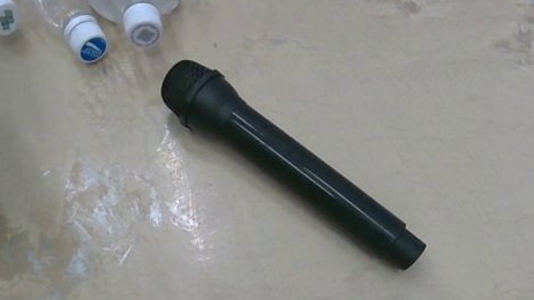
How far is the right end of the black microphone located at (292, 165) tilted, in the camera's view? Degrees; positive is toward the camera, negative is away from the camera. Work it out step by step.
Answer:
Ends: right (417, 258); left (167, 73)
Axis, left to right (right, down, forward): (0.80, 0.58, -0.17)
Result: 7
